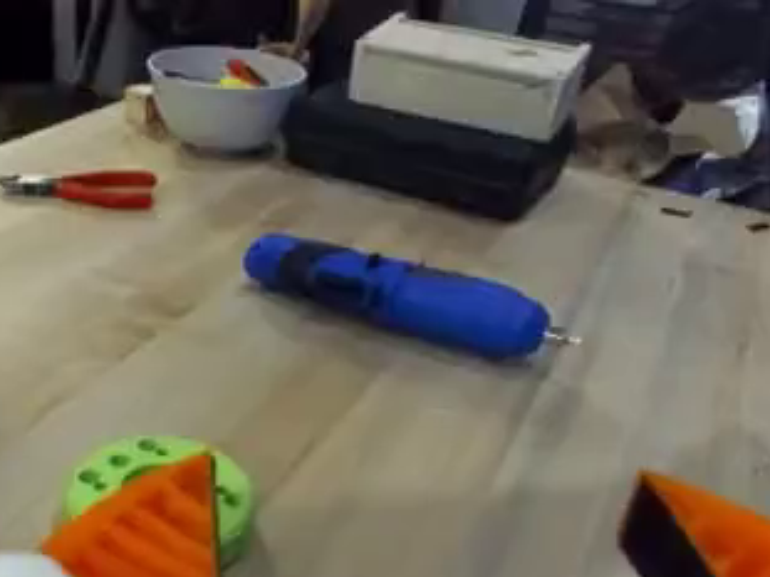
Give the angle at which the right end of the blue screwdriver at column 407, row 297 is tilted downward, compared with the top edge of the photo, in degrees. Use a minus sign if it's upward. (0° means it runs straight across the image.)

17

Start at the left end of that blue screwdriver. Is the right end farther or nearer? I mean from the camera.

nearer

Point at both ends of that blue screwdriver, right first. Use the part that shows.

column 576, row 347 and column 247, row 250

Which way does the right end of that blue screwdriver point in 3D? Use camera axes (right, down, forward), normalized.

[0.91, 0.28, -0.30]

